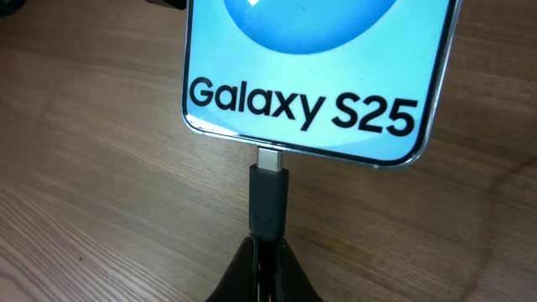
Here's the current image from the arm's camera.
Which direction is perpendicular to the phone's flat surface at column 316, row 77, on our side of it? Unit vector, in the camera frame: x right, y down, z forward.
x=-0.32, y=0.11, z=-0.94
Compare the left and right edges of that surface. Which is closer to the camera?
The right edge
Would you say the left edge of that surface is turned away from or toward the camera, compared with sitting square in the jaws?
Away from the camera
